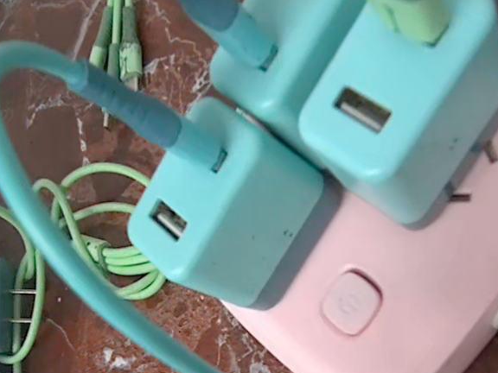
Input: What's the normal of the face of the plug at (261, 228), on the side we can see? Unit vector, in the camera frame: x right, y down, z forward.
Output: [0.64, 0.44, -0.62]
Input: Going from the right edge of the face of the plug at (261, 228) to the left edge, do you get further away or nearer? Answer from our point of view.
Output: nearer
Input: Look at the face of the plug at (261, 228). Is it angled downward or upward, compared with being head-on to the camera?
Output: downward
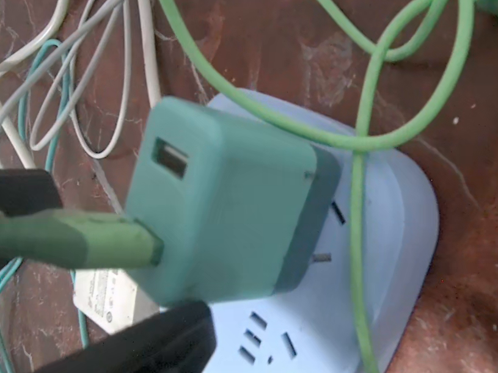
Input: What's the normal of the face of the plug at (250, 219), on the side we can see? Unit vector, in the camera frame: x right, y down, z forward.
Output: [0.60, 0.37, -0.71]
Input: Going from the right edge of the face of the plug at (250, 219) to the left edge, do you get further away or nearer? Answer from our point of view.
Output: nearer
